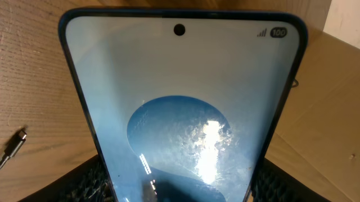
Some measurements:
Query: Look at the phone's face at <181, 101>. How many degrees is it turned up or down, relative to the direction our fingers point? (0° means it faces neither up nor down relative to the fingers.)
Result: 0°.
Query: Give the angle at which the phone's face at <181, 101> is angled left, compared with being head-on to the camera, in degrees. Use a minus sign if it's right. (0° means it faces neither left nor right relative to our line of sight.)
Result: 3
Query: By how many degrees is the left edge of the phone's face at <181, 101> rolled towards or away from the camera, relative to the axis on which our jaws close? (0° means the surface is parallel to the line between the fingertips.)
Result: Away by 3°.
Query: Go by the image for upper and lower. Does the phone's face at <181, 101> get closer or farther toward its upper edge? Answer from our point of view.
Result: Closer.
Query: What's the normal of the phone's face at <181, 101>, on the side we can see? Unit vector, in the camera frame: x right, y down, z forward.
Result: (-0.06, 0.44, -0.90)
